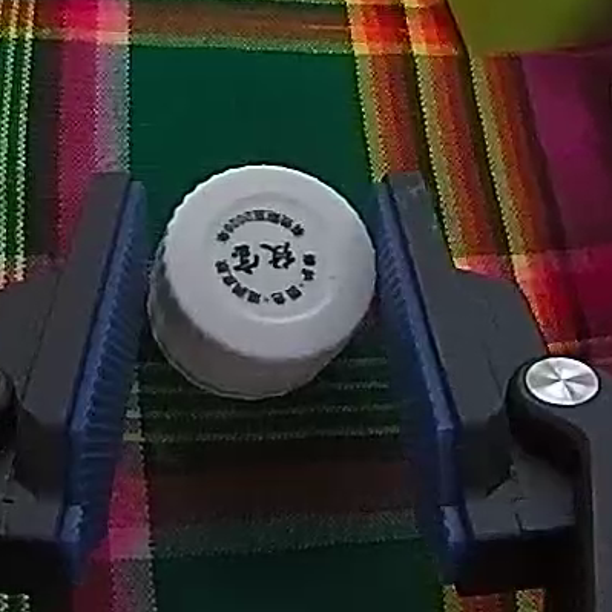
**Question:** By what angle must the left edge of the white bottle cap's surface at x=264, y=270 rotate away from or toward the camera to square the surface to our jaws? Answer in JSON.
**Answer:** {"turn": "away", "degrees": 10}

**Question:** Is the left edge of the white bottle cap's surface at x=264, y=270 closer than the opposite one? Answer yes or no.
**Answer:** Yes

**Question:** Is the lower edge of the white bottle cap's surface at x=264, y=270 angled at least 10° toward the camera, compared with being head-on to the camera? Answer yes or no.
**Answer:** Yes

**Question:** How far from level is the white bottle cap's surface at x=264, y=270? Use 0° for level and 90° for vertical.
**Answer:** 2°

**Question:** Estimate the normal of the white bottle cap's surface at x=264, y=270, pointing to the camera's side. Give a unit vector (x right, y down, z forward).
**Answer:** [0.23, -0.29, -0.93]

